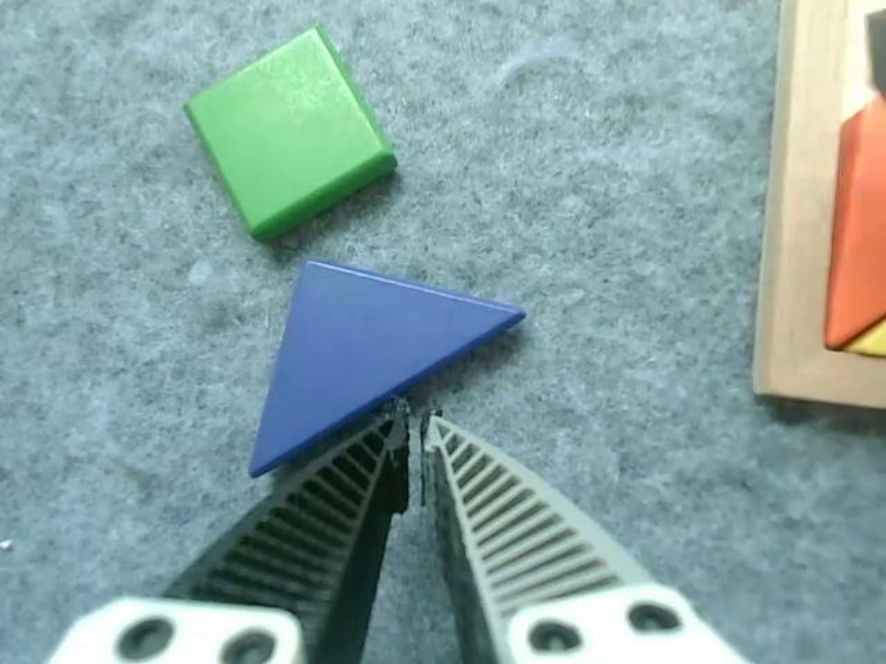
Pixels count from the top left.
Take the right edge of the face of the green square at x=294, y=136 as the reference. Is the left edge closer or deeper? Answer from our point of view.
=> deeper
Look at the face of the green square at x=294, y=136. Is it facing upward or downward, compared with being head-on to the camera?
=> up
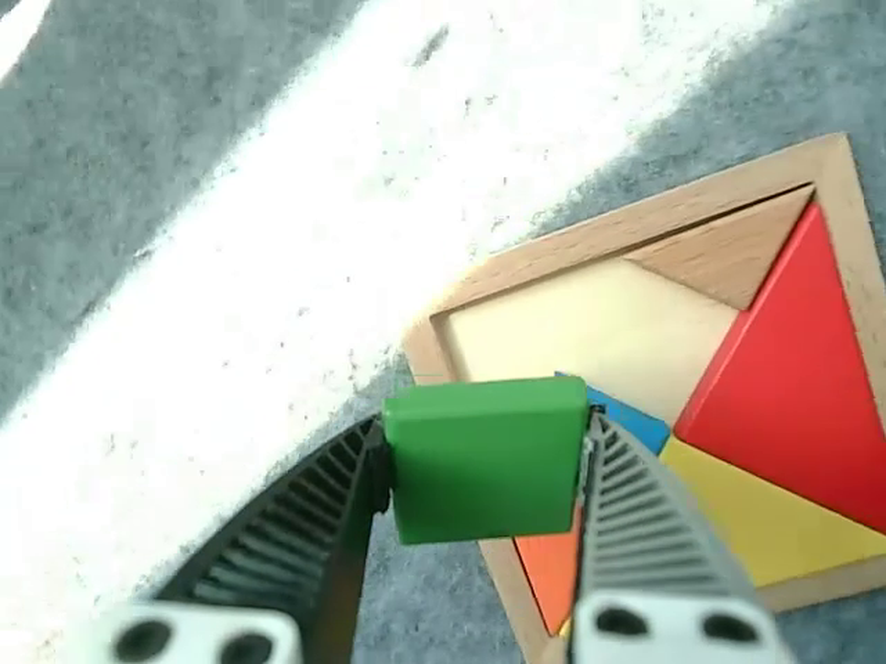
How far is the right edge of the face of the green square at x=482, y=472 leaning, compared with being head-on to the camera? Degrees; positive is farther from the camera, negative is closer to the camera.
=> 4
